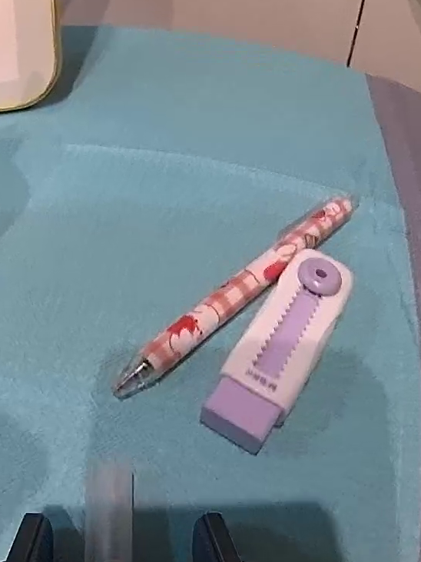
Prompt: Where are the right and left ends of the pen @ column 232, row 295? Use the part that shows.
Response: column 348, row 198 and column 115, row 394

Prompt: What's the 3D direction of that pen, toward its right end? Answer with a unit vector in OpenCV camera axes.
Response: x=0.67, y=-0.54, z=0.52

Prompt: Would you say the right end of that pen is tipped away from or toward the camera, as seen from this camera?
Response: Away

